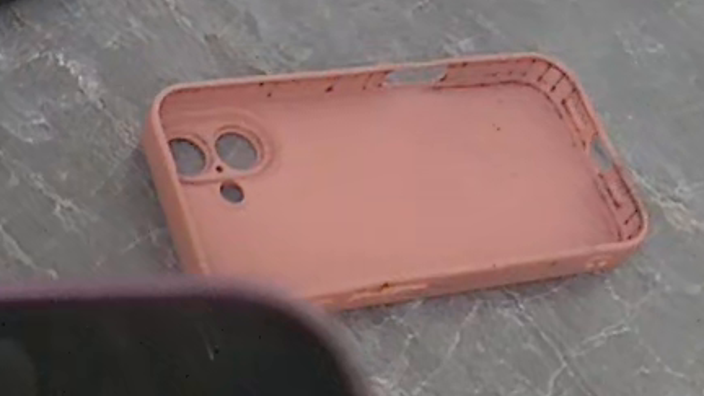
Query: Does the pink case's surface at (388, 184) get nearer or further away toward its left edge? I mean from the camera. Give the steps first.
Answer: Normal (right, down, forward): (0.40, -0.66, -0.63)
Result: nearer
